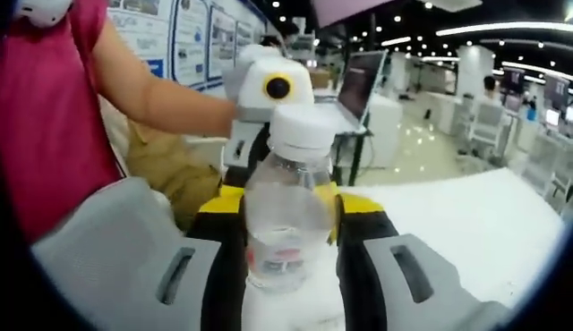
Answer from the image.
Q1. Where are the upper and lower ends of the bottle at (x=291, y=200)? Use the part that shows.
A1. (x=302, y=103) and (x=279, y=293)

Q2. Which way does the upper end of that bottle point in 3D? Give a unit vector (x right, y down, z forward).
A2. (0.09, -0.94, -0.31)

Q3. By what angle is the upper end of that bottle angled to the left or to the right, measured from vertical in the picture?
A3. right by 7 degrees

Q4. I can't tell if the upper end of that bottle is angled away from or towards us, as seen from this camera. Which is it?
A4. towards

